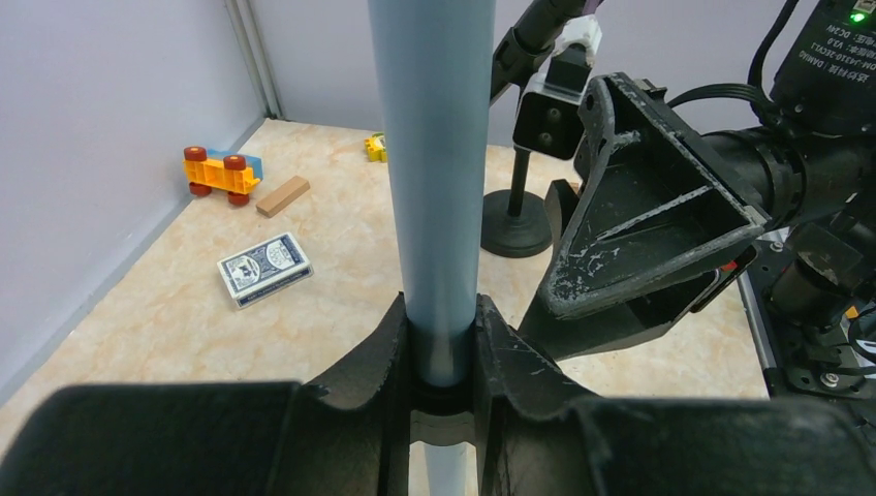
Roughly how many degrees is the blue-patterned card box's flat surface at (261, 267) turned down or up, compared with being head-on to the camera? 42 deg up
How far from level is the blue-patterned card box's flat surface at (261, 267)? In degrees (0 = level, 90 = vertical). 1 deg
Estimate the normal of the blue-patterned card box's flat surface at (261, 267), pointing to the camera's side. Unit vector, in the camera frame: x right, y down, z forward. x=-0.01, y=-0.67, z=-0.74
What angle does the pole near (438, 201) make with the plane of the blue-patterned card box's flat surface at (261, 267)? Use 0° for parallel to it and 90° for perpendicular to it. 86 deg
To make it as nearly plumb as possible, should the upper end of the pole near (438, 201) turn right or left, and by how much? turn it 1 deg left
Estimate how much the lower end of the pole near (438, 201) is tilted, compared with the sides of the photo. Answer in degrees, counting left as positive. 0
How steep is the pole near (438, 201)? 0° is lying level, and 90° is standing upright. 86 deg
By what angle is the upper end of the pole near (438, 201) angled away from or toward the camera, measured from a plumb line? 4 deg away
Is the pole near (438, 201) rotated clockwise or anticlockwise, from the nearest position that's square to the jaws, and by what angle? 0 deg
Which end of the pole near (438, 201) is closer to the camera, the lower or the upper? upper
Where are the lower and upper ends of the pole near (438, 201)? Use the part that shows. (439, 387) and (438, 0)
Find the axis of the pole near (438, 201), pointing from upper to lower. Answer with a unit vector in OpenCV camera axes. x=0.00, y=0.73, z=0.68
